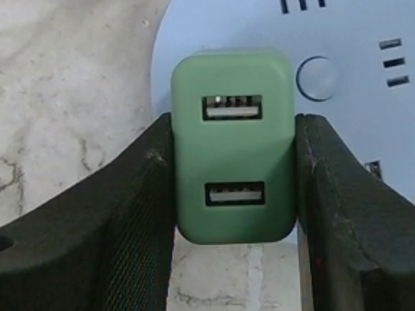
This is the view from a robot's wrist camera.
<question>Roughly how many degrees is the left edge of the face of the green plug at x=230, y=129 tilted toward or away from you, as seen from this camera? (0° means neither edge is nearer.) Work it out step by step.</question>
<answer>Normal (right, down, forward): [-0.08, 0.14, -0.99]
Result: Away from me by 2 degrees.</answer>
